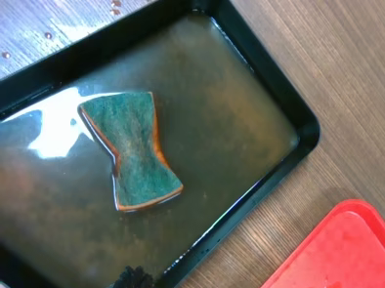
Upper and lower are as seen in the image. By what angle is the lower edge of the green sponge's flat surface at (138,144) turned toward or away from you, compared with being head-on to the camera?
7° toward me

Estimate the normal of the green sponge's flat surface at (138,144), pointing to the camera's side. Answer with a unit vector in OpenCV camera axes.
x=0.27, y=-0.13, z=-0.95

